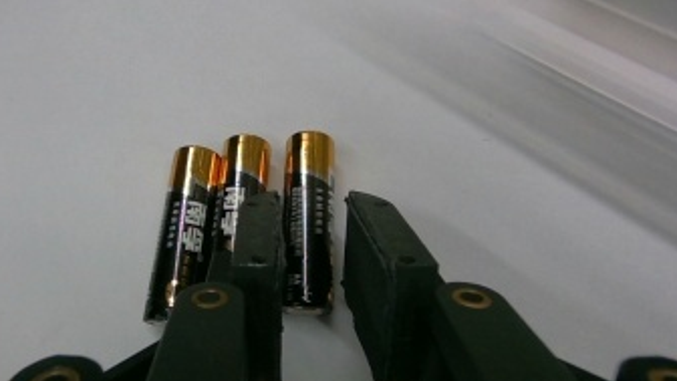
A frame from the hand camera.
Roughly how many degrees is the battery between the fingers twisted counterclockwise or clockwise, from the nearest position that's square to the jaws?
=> 3 degrees clockwise
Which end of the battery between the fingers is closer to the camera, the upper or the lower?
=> Lower
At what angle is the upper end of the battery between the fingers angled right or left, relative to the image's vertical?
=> 1 degree right
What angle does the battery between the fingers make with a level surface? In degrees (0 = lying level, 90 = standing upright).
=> 2 degrees
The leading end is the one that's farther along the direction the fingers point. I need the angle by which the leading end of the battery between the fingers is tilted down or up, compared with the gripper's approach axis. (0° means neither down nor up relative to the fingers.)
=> 49 degrees up
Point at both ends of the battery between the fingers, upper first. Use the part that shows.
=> (309, 132) and (307, 312)
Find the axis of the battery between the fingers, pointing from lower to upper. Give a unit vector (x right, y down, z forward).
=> x=-0.02, y=-0.91, z=0.41
